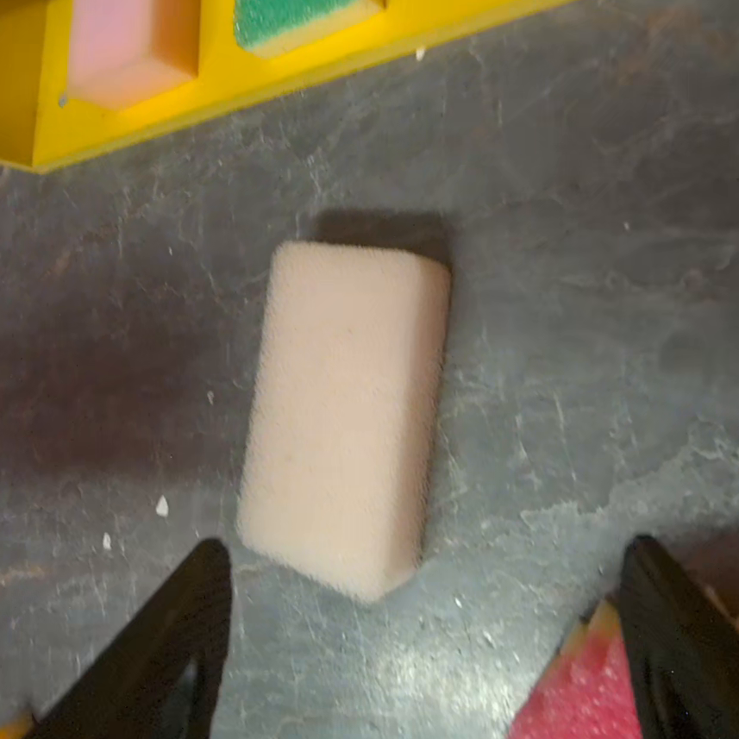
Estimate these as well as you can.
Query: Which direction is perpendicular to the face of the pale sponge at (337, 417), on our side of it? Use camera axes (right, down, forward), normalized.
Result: x=-0.59, y=0.02, z=-0.80
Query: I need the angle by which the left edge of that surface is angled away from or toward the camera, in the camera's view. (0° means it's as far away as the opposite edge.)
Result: 39 deg away from the camera.
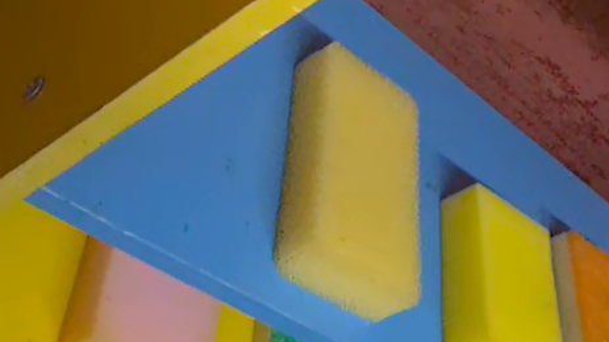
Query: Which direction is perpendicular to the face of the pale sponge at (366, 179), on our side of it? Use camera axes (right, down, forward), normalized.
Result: x=0.67, y=-0.36, z=-0.64
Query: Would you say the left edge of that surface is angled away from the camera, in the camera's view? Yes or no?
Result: No.
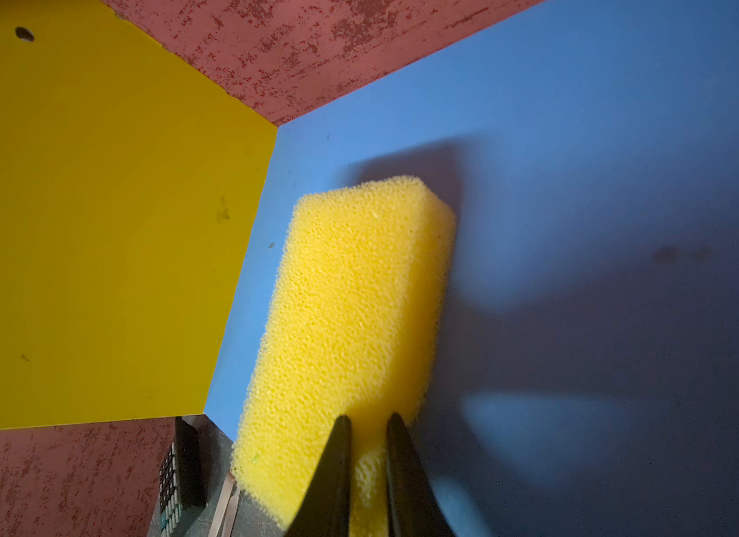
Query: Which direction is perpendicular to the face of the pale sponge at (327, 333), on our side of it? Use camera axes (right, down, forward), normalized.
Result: x=-0.59, y=-0.25, z=-0.77
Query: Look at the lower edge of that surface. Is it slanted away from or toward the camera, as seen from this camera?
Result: Toward the camera.
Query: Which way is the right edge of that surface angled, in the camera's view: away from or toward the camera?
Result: Toward the camera.
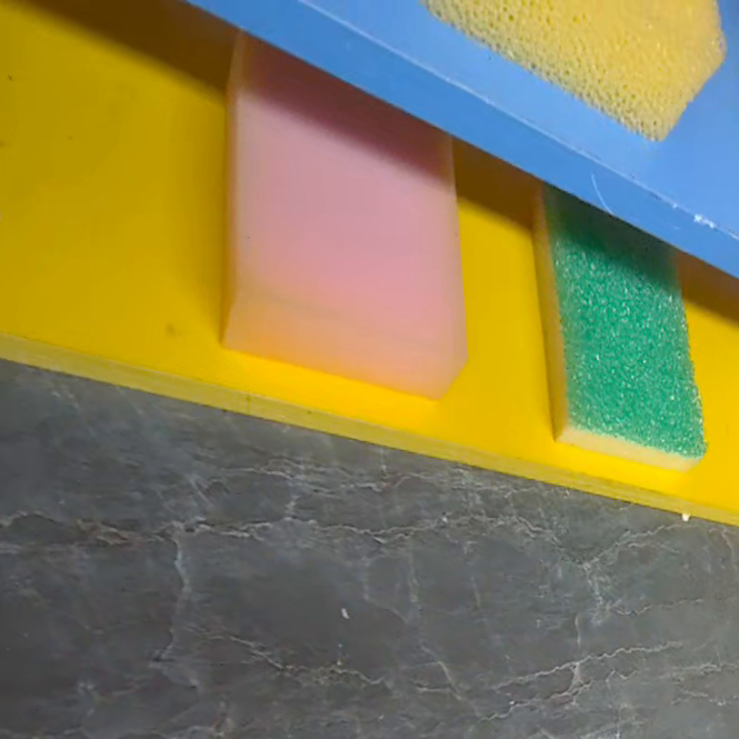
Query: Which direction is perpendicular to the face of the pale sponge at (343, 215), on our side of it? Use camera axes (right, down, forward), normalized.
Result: x=0.27, y=-0.53, z=-0.80
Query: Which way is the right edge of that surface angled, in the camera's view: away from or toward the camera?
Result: Away from the camera.
